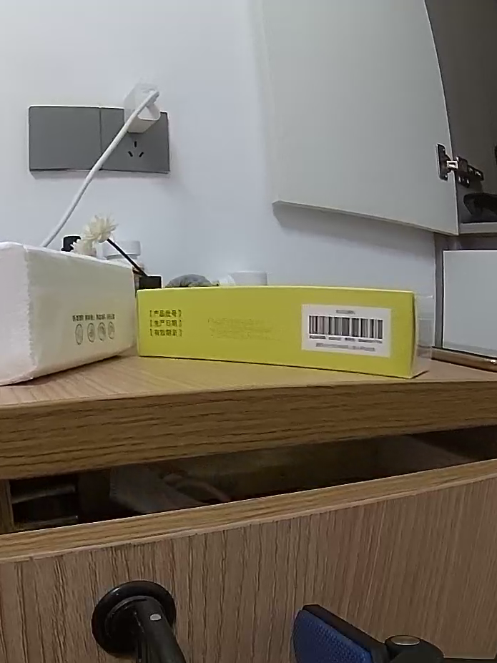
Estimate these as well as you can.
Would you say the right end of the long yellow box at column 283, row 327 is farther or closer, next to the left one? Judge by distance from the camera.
closer

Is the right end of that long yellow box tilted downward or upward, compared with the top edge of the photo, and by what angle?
3° down

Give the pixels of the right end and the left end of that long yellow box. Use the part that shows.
column 427, row 338 and column 137, row 323

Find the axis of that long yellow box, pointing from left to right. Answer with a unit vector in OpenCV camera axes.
[0.87, 0.03, -0.49]

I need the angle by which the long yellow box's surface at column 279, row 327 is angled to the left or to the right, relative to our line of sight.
26° left

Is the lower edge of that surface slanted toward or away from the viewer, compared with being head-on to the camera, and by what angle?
0°

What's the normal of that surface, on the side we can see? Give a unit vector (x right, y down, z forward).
[-0.49, 0.01, -0.87]

